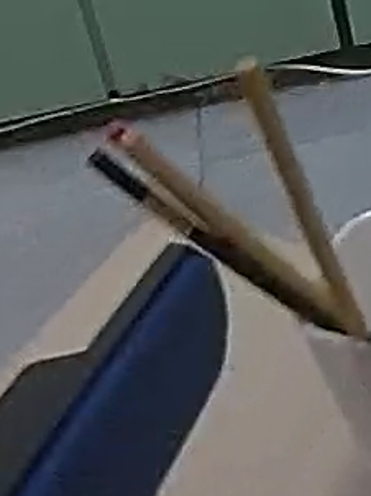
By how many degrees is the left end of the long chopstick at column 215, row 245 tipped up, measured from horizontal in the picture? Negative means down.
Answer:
35
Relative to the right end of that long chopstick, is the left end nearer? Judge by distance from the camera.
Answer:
yes
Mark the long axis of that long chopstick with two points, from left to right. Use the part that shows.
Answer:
column 90, row 154 and column 345, row 330
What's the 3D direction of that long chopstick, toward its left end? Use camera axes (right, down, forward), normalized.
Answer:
(-0.73, -0.48, -0.48)
